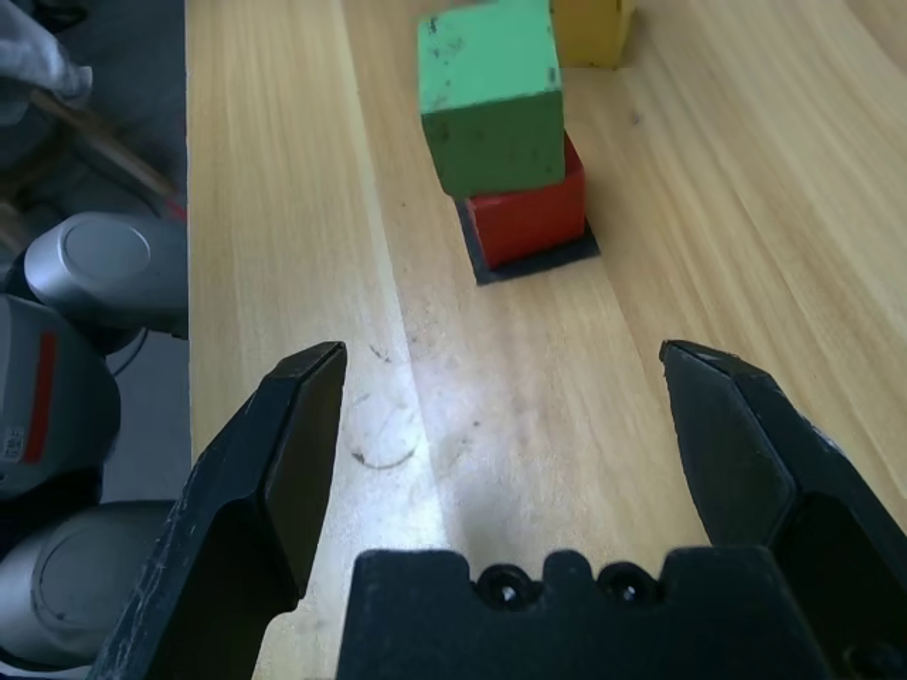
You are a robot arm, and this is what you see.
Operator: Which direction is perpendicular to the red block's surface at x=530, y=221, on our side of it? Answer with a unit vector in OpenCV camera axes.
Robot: x=0.25, y=0.86, z=-0.45
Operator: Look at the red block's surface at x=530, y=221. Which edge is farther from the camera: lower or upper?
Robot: The lower edge.
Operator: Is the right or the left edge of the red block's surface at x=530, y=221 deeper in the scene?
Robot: The right edge.
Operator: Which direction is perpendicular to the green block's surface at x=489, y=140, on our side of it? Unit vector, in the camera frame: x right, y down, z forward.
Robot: x=0.09, y=0.90, z=-0.43
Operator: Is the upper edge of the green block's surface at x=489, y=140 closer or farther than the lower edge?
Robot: Closer.
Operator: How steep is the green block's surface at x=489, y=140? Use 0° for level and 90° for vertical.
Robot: 89 degrees.
